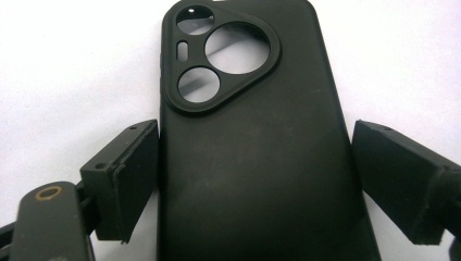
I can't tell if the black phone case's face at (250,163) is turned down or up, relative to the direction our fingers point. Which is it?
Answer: up
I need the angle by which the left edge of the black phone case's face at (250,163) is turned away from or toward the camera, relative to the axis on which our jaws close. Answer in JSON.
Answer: {"direction": "away", "degrees": 2}
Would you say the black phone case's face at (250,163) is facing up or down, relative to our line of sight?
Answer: up
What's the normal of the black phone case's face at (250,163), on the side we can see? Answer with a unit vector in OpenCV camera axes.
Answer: x=-0.03, y=-0.30, z=-0.95
